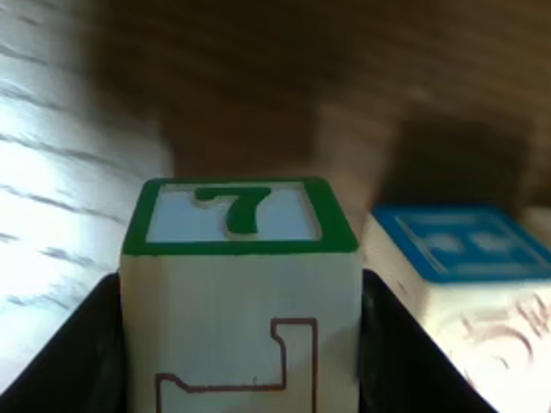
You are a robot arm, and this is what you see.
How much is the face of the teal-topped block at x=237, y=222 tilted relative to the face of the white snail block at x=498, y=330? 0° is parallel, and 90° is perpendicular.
89 degrees.
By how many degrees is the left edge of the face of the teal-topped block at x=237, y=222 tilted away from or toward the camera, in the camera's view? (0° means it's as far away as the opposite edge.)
0 degrees.
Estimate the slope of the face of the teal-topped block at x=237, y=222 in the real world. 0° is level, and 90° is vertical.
88 degrees.
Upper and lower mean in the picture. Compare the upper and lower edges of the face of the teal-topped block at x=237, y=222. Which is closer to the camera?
The lower edge.
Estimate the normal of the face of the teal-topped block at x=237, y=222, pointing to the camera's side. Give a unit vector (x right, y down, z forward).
(0.02, -0.91, -0.41)
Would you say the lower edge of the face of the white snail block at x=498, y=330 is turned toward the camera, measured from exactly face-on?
Nope.
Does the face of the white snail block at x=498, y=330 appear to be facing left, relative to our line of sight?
Nope.
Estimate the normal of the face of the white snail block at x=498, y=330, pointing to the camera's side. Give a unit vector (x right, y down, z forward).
(0.19, 0.43, -0.88)
